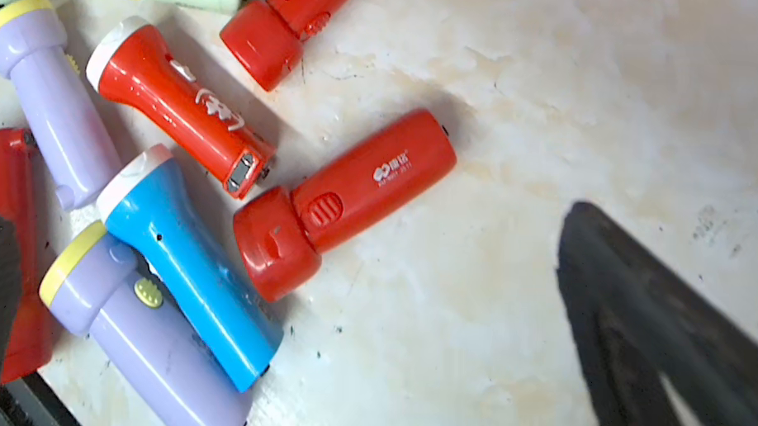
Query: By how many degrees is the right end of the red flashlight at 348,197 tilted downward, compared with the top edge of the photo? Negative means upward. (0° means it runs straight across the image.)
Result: -34
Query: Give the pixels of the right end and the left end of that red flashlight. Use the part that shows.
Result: 445,131 and 245,266
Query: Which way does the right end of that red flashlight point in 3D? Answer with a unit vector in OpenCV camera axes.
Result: (0.86, -0.52, 0.01)
